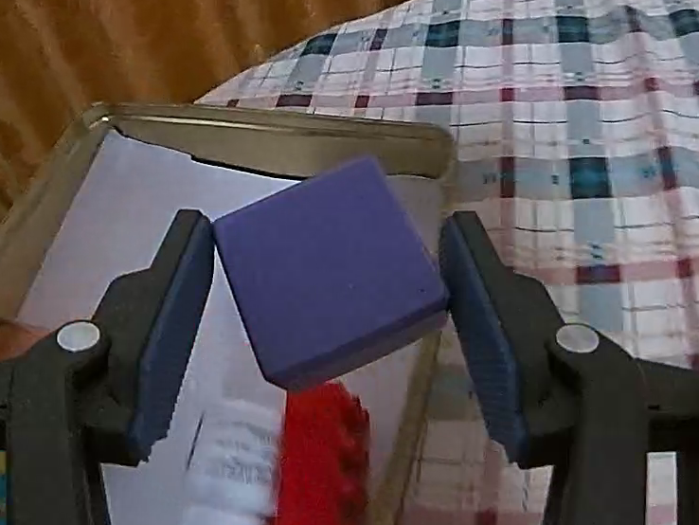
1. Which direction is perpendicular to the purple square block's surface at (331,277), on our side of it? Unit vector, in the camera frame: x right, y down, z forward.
(-0.13, -0.41, -0.90)
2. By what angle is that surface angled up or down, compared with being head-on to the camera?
23 degrees up
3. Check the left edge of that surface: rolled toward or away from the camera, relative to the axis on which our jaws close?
away from the camera
